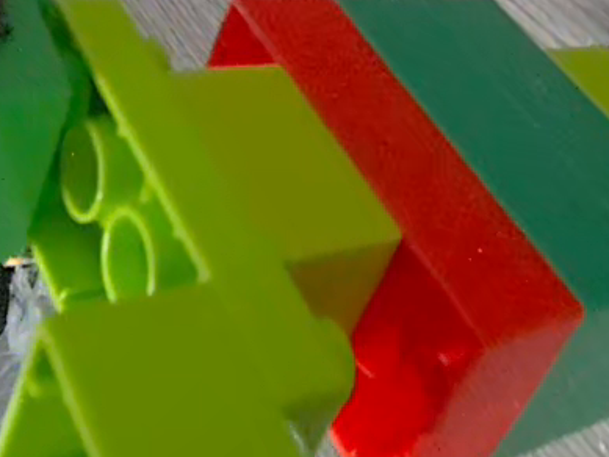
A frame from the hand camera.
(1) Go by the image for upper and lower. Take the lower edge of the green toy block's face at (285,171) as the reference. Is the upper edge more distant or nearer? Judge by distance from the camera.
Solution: more distant
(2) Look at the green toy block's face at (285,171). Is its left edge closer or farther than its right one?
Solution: closer
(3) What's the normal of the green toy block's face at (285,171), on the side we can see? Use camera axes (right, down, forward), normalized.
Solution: (0.33, -0.66, -0.68)
